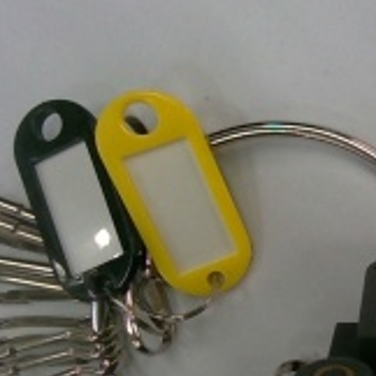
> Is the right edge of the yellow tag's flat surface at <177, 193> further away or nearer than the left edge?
nearer
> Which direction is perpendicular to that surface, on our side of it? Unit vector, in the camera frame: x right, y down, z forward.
(-0.16, 0.04, -0.99)
